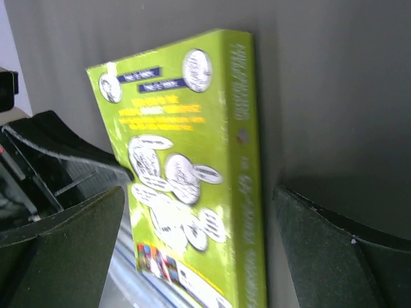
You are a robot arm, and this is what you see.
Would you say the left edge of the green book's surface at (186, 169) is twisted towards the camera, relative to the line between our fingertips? No
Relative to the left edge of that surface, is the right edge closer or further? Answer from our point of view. Closer
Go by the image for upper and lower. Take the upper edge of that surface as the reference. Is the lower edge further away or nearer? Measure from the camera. Further away
